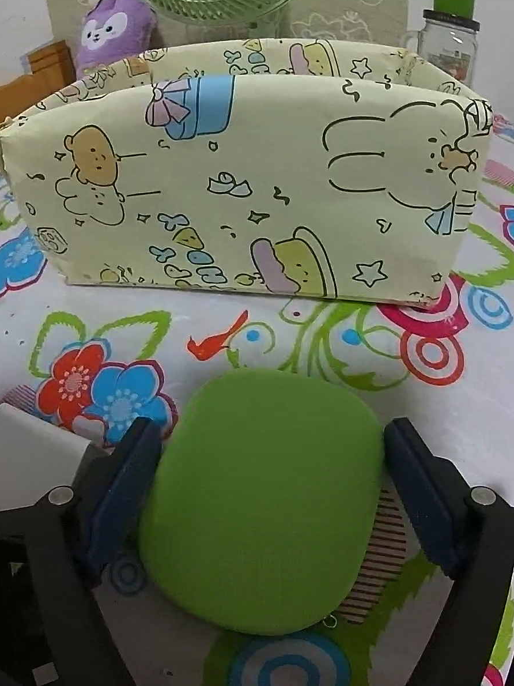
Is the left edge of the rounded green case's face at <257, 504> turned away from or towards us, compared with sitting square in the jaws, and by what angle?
towards us by 1°
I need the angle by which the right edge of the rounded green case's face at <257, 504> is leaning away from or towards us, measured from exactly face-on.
towards us by 1°
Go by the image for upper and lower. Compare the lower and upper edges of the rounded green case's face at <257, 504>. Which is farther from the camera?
the upper edge
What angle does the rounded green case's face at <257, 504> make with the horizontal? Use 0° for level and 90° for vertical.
4°
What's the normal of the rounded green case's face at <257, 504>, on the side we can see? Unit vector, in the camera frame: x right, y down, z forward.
x=-0.01, y=-0.56, z=-0.83
